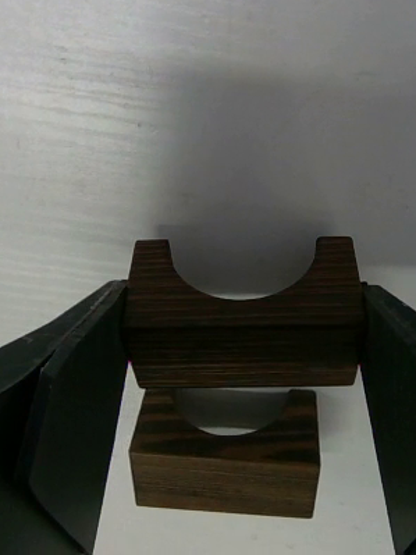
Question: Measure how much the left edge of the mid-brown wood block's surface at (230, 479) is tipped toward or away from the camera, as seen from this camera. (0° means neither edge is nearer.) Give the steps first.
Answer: Normal (right, down, forward): (-0.11, 0.59, -0.80)
Result: 7° away from the camera

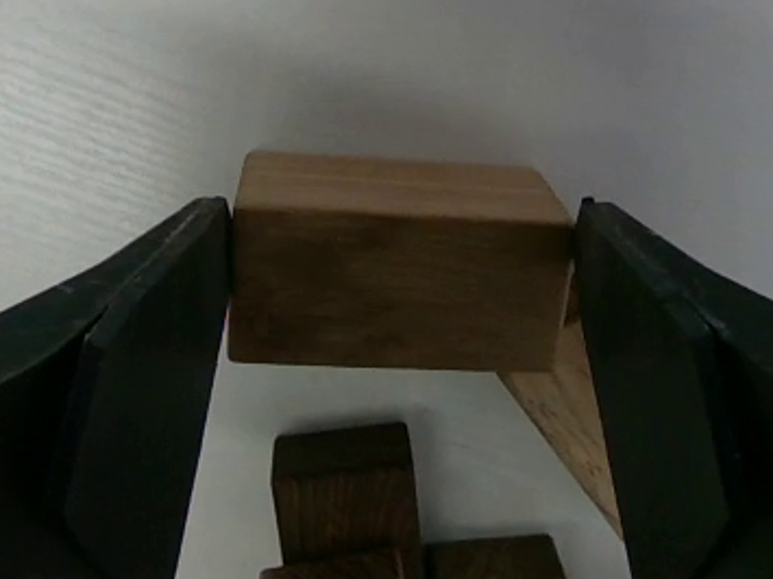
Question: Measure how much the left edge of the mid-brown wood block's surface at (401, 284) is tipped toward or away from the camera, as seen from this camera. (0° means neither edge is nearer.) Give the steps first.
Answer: Normal (right, down, forward): (0.07, 0.46, -0.88)
Result: 6° toward the camera

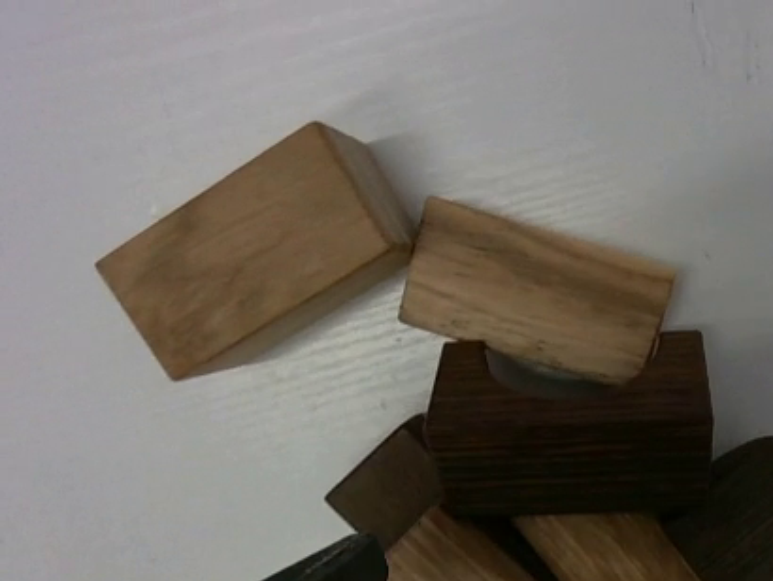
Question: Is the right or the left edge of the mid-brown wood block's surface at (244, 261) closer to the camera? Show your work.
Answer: Normal (right, down, forward): (-0.30, 0.02, -0.95)
Result: the right edge

